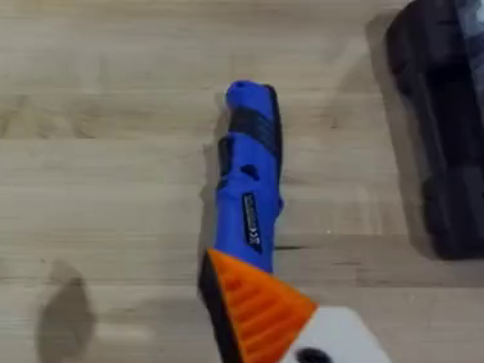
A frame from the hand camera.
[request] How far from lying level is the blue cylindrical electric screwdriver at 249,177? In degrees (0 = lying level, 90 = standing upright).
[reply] 3 degrees
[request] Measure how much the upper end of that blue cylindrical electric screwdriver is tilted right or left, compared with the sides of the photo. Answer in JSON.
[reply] {"direction": "right", "degrees": 6}
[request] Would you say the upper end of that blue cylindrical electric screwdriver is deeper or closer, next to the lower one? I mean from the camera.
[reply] deeper
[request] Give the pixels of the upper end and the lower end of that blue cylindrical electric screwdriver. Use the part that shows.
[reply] 259,80 and 239,270
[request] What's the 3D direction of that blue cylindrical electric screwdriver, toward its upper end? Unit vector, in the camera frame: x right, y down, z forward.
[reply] x=0.08, y=-0.92, z=0.39
